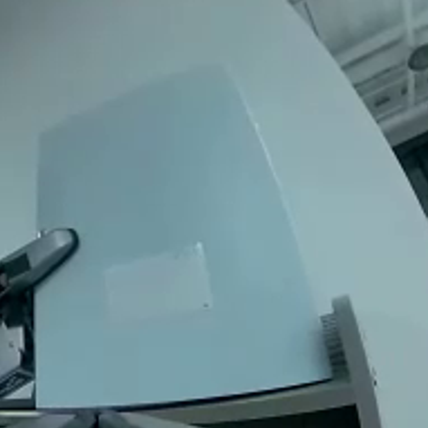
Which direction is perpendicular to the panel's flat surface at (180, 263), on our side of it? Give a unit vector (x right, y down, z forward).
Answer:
x=-0.18, y=-0.40, z=-0.90
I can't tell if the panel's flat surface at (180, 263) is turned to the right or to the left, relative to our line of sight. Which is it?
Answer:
to the left
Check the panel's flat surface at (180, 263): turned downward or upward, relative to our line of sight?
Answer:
upward
